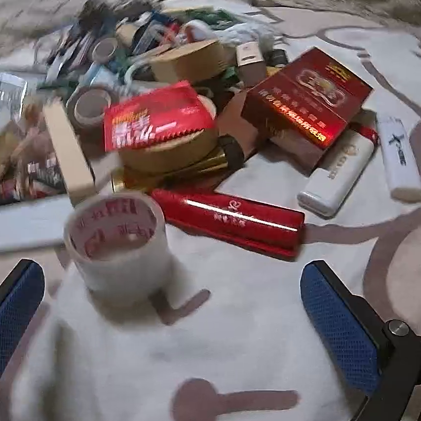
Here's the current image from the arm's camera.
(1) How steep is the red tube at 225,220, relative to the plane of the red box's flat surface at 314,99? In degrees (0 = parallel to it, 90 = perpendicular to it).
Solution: 22 degrees
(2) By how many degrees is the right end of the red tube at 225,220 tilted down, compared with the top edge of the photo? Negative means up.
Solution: 15
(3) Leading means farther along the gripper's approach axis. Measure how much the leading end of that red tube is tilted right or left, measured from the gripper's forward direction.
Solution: 57 degrees left
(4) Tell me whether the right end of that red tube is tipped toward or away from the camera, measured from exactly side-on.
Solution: toward
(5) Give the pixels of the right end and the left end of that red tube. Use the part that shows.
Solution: 303,240 and 148,199
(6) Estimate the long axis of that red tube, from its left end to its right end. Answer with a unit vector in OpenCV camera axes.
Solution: (0.89, 0.24, -0.38)
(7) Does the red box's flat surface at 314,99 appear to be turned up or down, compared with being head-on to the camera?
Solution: up
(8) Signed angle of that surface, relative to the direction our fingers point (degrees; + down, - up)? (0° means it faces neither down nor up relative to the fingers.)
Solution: -46
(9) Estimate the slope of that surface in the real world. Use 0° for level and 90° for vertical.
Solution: 26 degrees
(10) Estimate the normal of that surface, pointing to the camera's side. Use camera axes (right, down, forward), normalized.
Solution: (0.14, -0.41, -0.90)
